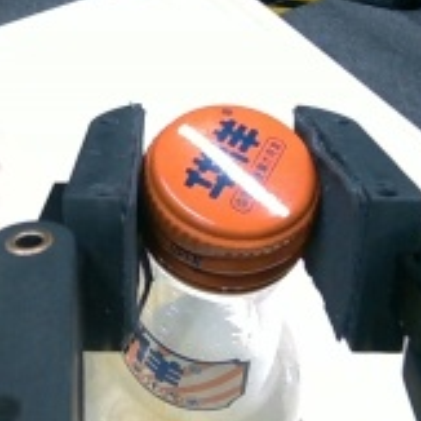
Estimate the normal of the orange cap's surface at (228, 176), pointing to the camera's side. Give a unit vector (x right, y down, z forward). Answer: (0.10, -0.55, -0.83)
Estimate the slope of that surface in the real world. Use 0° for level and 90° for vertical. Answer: 3°
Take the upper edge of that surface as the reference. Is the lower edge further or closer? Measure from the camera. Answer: Closer
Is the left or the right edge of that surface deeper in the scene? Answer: Right
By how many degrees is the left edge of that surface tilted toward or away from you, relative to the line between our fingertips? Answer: Toward by 2°
